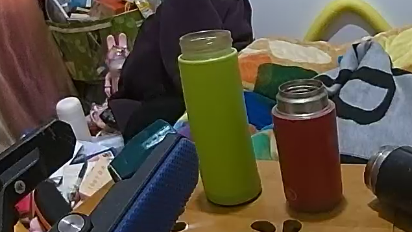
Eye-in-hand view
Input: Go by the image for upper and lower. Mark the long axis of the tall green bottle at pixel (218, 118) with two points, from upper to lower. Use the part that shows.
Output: (203, 31) and (237, 204)
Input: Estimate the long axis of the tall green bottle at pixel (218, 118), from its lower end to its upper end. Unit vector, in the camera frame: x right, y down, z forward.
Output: x=-0.18, y=-0.93, z=-0.32
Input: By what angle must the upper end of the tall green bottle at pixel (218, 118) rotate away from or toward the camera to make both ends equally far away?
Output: Turn it 20 deg away from the camera
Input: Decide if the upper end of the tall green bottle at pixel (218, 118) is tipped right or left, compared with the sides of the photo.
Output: Left
